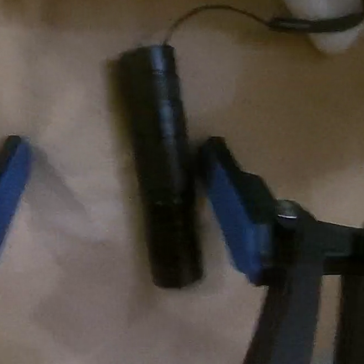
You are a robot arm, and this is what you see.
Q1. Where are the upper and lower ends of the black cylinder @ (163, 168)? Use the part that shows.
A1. (145, 47) and (179, 288)

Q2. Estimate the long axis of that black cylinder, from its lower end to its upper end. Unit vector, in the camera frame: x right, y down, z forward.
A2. x=-0.13, y=-0.93, z=-0.33

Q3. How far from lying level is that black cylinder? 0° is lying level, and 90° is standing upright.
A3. 2 deg

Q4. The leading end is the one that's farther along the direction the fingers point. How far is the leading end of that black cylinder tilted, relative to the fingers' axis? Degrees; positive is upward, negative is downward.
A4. 71

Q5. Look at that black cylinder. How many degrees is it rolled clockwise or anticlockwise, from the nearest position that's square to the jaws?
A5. 10 deg anticlockwise

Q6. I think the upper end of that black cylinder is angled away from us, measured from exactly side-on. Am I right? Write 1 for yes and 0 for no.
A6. 0

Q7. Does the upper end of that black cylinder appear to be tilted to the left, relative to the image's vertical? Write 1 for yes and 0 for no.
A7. 1

